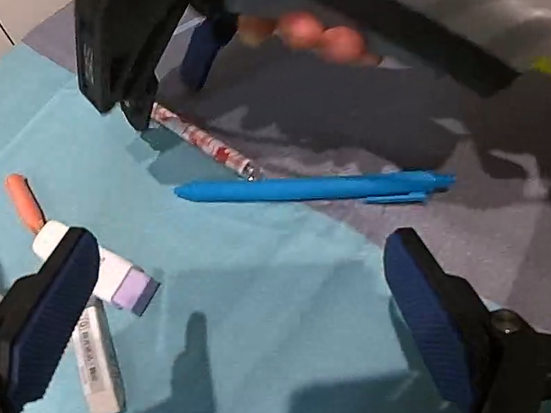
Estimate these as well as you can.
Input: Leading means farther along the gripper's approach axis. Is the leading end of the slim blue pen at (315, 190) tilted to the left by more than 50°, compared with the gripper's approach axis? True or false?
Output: True
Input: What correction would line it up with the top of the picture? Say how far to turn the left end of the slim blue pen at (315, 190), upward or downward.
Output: Turn it 2° up
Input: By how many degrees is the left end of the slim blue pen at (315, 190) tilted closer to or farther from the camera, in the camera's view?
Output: 13° farther
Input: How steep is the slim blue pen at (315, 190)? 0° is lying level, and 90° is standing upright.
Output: 1°
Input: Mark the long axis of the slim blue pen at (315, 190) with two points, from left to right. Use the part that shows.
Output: (175, 191) and (454, 183)
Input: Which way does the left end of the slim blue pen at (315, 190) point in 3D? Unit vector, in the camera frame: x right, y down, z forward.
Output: [-0.95, 0.00, 0.30]
